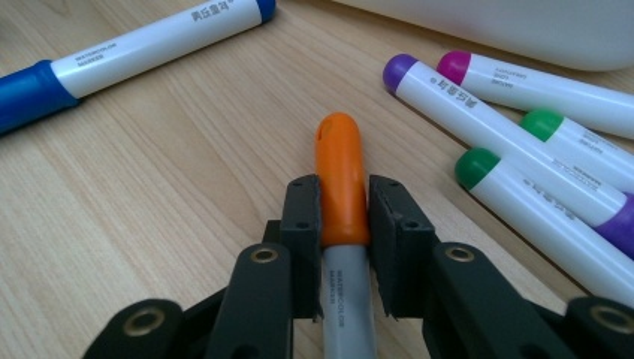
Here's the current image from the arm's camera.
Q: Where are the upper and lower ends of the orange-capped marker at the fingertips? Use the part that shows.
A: (336, 113) and (348, 245)
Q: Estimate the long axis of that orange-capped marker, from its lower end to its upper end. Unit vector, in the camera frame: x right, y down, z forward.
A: [-0.05, -0.90, 0.44]
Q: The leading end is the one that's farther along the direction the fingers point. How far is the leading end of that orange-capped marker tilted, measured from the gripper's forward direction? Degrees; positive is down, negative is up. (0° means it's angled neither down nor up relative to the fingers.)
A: -47
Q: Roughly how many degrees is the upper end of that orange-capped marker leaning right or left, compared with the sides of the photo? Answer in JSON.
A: {"direction": "left", "degrees": 5}
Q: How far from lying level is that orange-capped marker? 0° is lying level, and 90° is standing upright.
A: 3°
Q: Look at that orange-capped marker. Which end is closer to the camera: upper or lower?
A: lower
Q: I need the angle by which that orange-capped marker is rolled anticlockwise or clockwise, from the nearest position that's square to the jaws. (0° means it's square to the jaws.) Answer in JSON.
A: {"direction": "anticlockwise", "degrees": 4}
